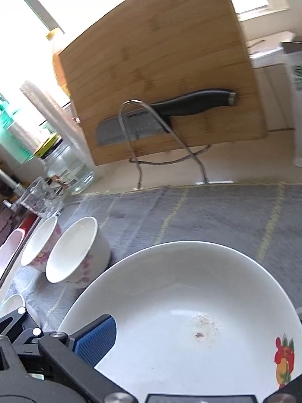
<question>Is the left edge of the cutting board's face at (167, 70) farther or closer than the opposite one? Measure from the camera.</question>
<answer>farther</answer>
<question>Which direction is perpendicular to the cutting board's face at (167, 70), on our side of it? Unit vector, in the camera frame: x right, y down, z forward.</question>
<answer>x=-0.66, y=0.43, z=-0.62</answer>
